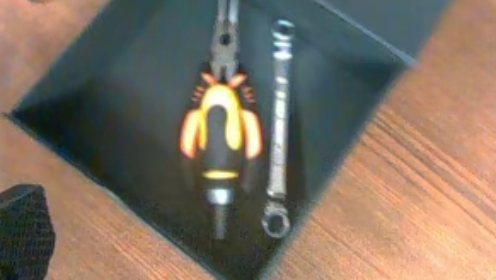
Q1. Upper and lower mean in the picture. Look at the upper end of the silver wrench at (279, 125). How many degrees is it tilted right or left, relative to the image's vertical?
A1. 3° right

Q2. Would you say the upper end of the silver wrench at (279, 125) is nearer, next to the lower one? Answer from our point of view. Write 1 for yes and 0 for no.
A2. 0

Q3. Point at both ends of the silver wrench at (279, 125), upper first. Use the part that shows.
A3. (284, 19) and (274, 238)

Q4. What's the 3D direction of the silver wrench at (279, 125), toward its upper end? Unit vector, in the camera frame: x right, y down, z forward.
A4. (0.05, -0.99, 0.16)

